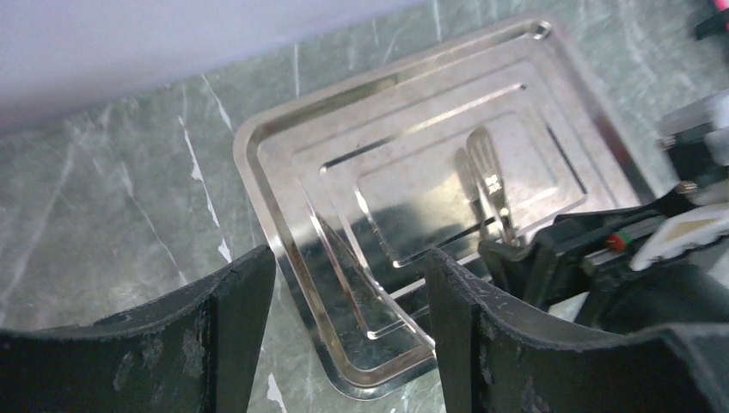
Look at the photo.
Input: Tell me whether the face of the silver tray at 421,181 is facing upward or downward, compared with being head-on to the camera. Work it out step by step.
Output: Normal (right, down, forward): (0.08, -0.20, -0.98)
Result: upward
